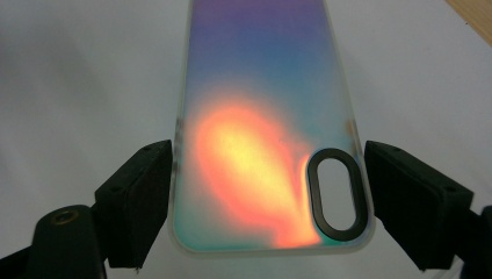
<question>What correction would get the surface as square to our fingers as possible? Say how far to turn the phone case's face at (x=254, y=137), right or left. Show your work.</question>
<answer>Normal (right, down, forward): (-0.05, -0.39, -0.92)
Fingers: (-0.01, -0.31, 0.95)
Result: turn it right by 5 degrees</answer>
